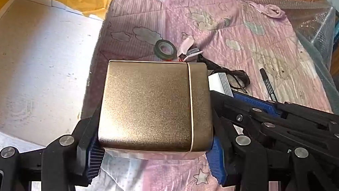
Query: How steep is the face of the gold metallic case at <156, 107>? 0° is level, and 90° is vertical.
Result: 21 degrees
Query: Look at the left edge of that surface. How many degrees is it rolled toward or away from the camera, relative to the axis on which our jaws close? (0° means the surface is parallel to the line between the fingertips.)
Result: Toward by 1 degree
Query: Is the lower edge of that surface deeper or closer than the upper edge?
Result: Closer
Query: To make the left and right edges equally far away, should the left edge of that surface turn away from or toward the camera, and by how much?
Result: Turn it away from the camera by 3 degrees
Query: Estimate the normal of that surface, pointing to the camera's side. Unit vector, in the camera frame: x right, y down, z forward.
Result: [0.10, -0.34, -0.94]
